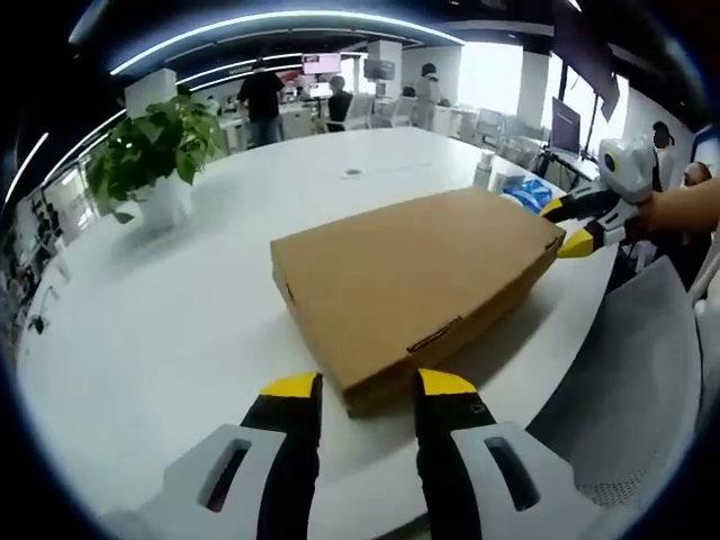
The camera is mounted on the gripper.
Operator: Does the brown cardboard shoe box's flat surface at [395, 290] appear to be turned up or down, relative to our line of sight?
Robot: up
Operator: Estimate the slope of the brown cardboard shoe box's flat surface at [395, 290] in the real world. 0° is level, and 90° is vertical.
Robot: 3 deg
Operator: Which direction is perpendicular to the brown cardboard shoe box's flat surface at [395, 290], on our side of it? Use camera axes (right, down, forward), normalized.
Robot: x=-0.06, y=-0.74, z=-0.66
